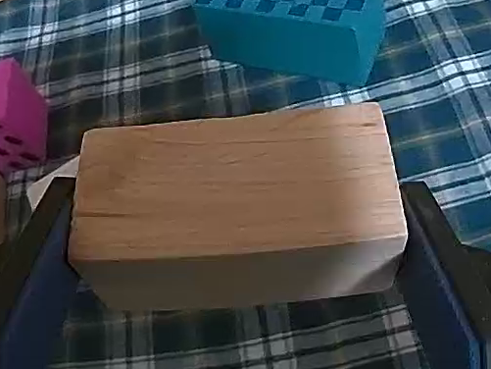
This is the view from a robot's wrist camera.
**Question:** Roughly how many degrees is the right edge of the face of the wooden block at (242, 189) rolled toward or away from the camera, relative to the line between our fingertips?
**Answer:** 5° toward the camera.

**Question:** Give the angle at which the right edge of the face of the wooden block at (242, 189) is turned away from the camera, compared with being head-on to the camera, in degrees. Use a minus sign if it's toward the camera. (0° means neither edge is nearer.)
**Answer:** -5

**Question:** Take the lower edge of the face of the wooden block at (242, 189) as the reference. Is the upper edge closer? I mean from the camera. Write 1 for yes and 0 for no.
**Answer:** 0

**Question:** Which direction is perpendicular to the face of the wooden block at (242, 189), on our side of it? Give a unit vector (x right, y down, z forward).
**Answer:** (-0.07, -0.47, -0.88)

